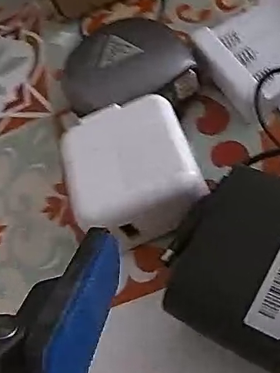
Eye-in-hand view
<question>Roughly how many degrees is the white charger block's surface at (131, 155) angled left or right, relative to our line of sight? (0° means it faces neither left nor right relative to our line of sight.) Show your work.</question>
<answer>Normal (right, down, forward): (-0.30, -0.44, -0.84)
Result: 21° left</answer>
